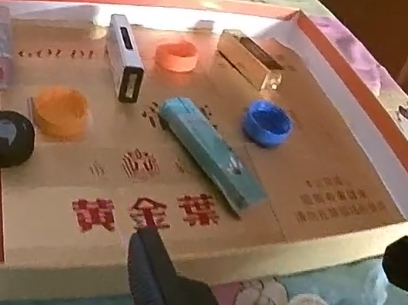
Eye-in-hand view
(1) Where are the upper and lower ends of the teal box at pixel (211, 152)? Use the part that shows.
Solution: (166, 98) and (254, 207)
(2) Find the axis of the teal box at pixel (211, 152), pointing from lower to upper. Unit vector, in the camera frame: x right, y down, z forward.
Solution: (-0.58, -0.71, 0.40)
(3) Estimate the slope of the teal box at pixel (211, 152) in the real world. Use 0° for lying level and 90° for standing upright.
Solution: 3 degrees.
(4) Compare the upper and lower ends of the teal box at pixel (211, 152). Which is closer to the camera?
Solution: Lower.
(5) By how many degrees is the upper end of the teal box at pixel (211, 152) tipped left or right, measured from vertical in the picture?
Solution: Left by 39 degrees.
